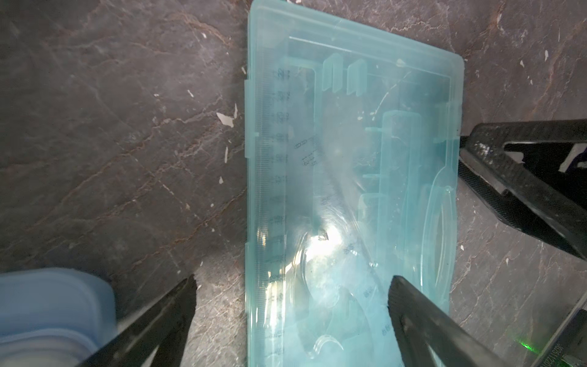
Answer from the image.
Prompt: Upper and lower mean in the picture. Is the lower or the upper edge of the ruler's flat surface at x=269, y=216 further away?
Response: Lower.

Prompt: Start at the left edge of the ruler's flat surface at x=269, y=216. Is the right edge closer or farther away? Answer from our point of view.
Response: Farther away.

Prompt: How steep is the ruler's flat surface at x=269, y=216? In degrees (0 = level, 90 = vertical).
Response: 0 deg.

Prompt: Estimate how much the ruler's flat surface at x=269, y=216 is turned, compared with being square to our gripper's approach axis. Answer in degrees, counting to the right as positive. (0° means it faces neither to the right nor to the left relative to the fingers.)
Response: 22

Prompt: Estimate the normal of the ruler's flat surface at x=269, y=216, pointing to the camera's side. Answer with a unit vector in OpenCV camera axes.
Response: x=0.35, y=0.11, z=-0.93

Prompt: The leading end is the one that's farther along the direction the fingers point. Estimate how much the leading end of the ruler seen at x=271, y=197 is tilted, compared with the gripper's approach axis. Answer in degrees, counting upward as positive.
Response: 67

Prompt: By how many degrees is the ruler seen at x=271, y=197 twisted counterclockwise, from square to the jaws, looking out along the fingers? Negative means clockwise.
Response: -2

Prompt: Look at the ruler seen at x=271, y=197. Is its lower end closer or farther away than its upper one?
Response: Farther away.

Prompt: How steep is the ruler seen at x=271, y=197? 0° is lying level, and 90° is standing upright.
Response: 0 deg.

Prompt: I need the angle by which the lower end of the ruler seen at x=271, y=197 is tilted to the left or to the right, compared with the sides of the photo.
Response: 1 deg left.

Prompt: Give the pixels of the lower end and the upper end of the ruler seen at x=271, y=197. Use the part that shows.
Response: x=269, y=366 and x=272, y=50

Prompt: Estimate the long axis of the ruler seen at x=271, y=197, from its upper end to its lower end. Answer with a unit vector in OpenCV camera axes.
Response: x=-0.02, y=0.99, z=0.11

